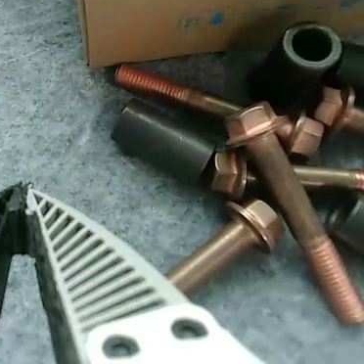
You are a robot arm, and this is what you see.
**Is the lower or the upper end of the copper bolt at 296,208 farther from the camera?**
Lower.

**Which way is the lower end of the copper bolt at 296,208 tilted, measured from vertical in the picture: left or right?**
Right.

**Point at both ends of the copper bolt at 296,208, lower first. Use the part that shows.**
356,323 and 243,109

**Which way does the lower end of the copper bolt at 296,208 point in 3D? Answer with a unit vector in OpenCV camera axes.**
[0.43, 0.88, 0.18]

